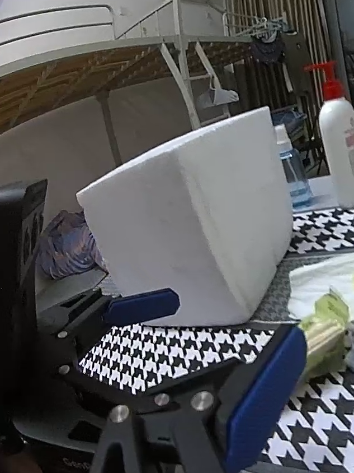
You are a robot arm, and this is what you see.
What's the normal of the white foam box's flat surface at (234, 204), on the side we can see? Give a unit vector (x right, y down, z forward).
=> [0.73, -0.14, -0.67]
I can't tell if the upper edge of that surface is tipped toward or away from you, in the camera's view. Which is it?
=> Away from me
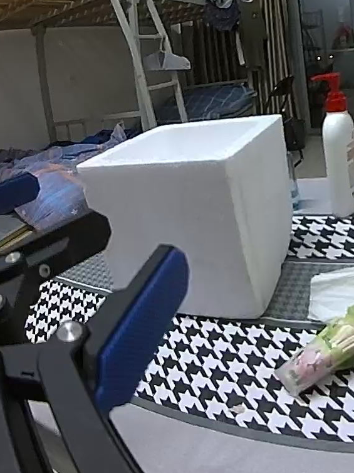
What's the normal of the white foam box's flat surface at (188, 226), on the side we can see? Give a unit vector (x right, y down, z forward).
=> [-0.47, 0.47, -0.75]
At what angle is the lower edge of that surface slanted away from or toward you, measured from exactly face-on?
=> Away from me by 30°
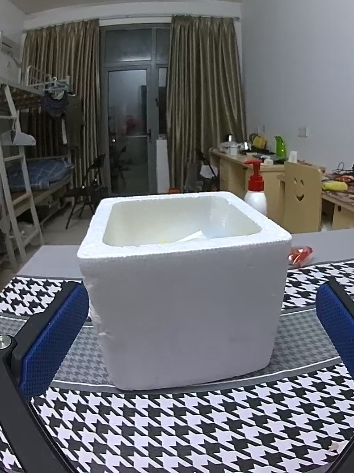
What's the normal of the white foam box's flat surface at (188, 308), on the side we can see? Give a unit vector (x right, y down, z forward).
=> [0.14, 0.36, -0.92]
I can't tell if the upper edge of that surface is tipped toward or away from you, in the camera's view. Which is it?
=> Toward me
